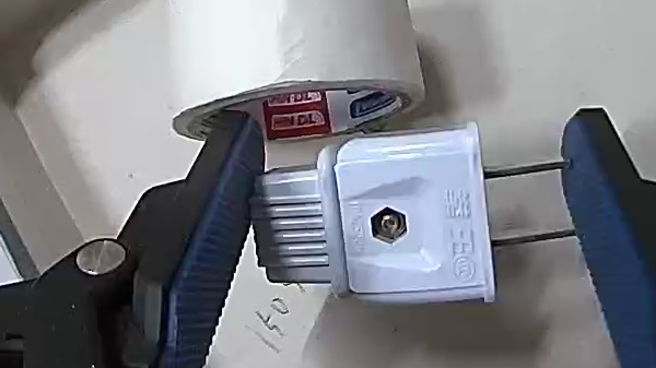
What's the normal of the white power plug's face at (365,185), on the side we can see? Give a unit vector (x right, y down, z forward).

x=-0.23, y=0.18, z=-0.96

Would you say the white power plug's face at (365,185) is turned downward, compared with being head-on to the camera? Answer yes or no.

Yes

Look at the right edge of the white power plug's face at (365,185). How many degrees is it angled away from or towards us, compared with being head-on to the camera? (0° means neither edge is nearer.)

Towards by 11°

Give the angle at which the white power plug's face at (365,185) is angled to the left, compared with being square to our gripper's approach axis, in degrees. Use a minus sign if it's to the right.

8

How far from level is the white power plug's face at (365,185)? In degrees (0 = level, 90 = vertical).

16°

